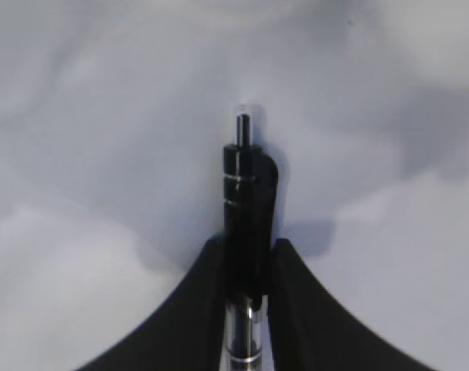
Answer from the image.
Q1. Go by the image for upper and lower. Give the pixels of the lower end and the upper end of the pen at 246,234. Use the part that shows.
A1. 241,370 and 250,113

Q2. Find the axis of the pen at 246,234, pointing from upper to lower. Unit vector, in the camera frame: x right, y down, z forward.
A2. (-0.03, 0.98, 0.18)

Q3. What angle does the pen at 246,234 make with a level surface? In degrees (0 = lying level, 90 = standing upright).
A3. 5°

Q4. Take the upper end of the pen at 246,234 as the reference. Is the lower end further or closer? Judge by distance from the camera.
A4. further

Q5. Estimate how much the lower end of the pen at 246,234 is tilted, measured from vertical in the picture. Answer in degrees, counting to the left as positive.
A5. 2

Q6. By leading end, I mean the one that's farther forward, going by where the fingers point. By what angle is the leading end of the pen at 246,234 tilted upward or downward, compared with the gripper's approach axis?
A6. upward by 74°

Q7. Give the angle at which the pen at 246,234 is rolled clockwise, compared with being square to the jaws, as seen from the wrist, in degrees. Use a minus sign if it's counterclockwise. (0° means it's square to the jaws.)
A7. 2

